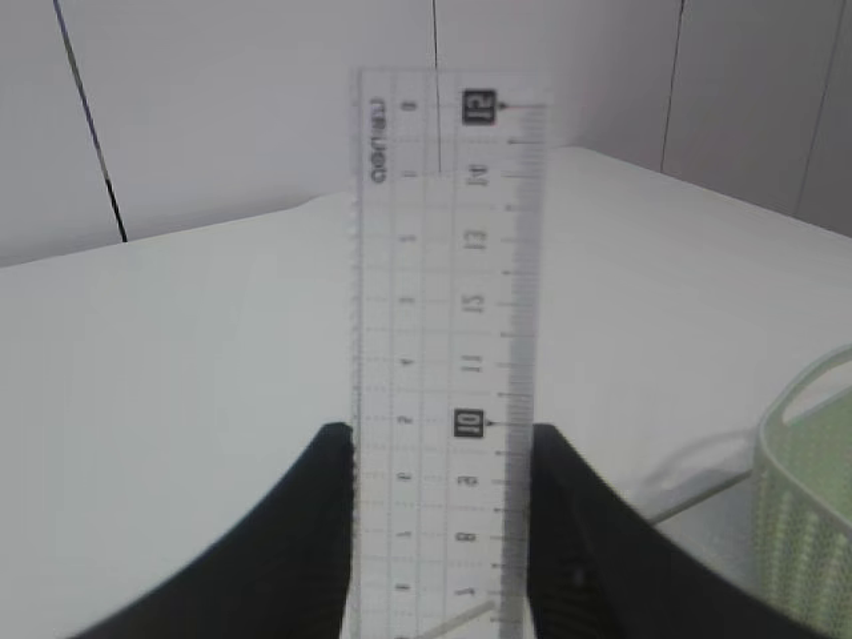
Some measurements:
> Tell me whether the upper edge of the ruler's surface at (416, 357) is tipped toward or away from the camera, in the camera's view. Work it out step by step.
Normal (right, down, forward): [-0.15, 0.23, -0.96]
Result: Toward.
